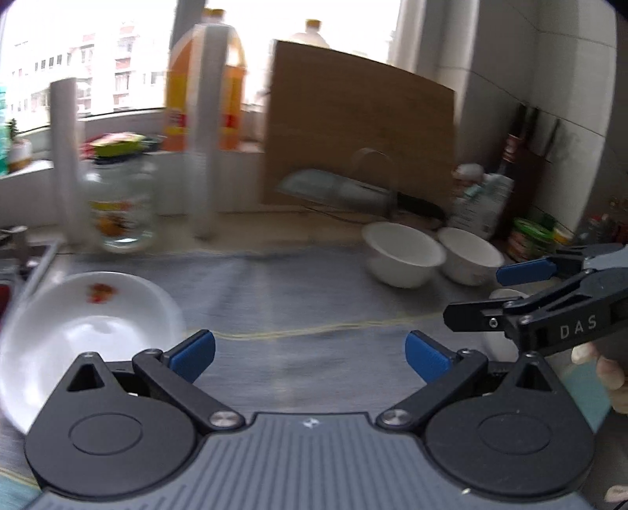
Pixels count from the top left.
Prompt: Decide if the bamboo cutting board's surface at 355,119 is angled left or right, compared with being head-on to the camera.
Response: Right

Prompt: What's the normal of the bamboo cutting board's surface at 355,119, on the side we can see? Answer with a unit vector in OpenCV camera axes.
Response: (0.33, 0.24, -0.91)

